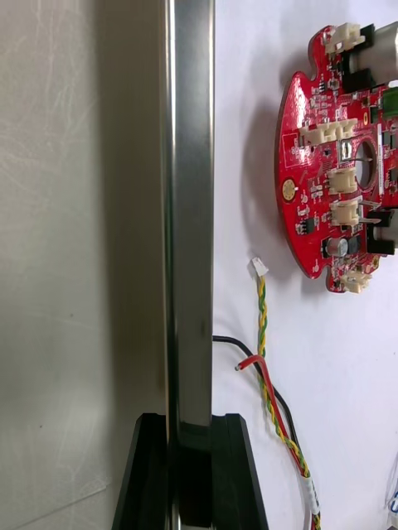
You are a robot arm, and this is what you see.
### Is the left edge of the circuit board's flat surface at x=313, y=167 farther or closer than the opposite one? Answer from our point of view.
closer

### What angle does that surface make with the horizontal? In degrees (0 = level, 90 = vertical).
4 degrees

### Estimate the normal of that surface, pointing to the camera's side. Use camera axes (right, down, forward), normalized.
x=0.43, y=0.15, z=-0.89

